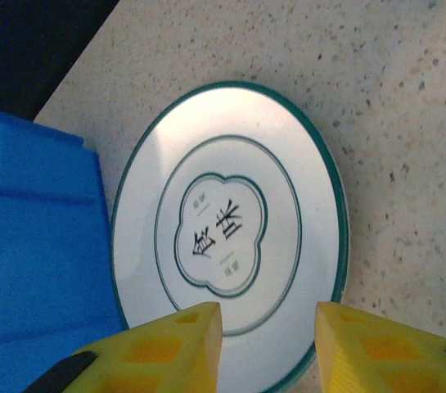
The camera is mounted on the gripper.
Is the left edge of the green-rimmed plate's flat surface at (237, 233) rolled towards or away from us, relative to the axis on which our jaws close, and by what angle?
Away from us by 35°.
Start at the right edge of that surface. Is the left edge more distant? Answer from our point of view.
Yes.
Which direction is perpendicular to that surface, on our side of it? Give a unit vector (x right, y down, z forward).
x=-0.68, y=-0.04, z=-0.74
